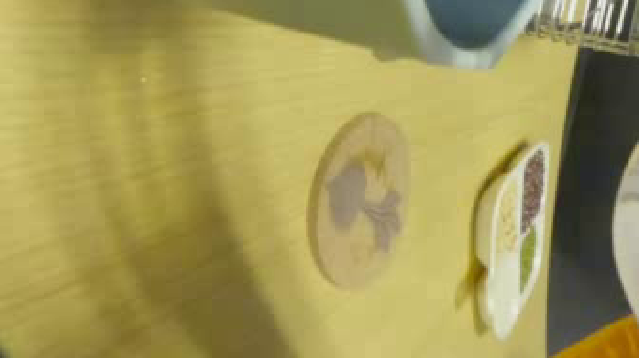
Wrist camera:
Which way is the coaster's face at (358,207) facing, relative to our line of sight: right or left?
Right.
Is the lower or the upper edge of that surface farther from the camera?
The lower edge.
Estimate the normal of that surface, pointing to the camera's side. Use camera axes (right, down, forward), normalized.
x=0.82, y=0.20, z=-0.53
